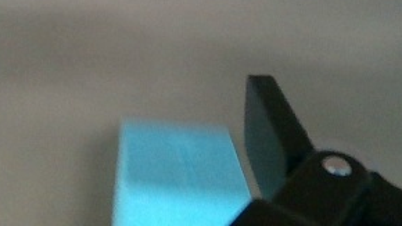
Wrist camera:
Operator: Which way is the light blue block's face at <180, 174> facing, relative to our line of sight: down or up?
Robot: up
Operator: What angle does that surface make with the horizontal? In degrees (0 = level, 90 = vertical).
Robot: 88°
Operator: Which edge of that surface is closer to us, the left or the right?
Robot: left
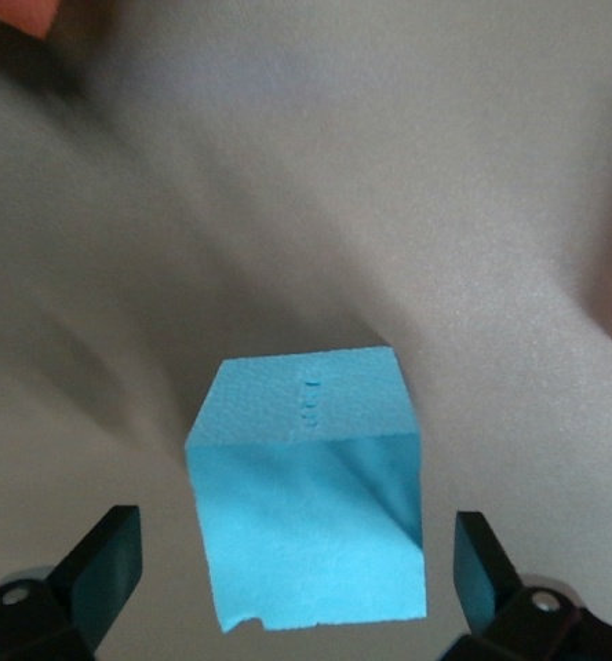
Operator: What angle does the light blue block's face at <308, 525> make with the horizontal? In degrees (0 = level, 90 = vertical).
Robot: 2°
